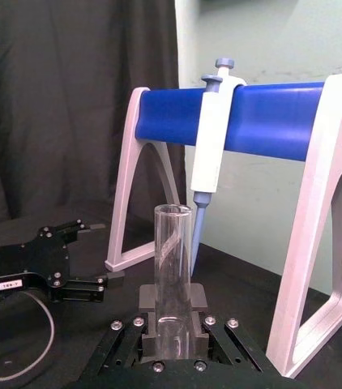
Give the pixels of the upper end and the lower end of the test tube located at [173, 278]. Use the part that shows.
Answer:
[171, 204] and [176, 359]
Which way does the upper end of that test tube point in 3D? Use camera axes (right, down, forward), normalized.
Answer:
x=-0.03, y=-0.99, z=-0.13
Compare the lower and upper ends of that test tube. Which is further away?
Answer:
the lower end
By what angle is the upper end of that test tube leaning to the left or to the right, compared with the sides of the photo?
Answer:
to the left by 2°
